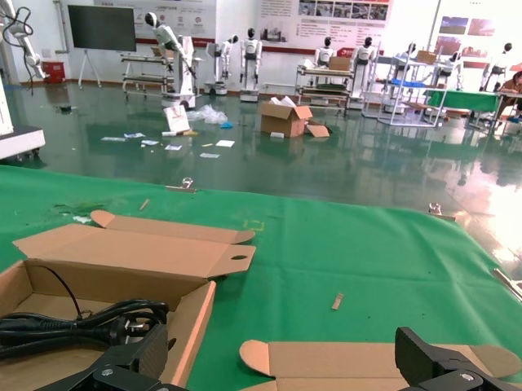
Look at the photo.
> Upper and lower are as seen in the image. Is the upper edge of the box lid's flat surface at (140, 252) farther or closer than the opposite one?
farther
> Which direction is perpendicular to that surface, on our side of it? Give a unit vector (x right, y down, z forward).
(0.10, -0.99, -0.10)
